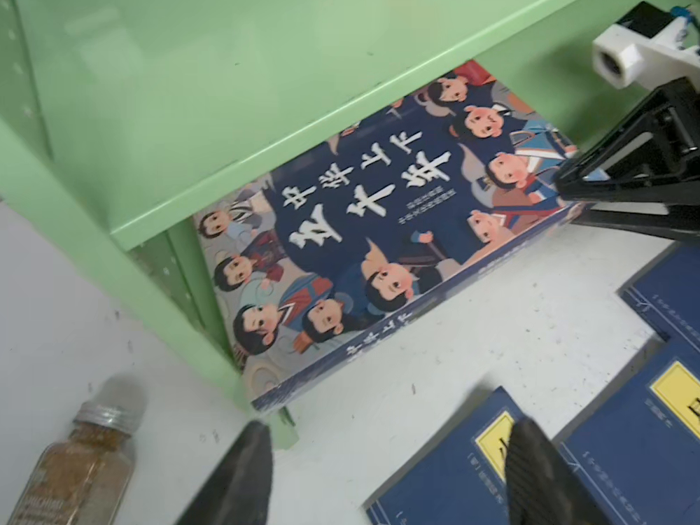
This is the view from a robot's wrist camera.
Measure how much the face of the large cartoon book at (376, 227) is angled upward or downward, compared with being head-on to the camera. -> 33 degrees up
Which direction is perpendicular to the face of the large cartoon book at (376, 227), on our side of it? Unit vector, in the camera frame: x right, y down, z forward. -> x=-0.16, y=-0.49, z=-0.86
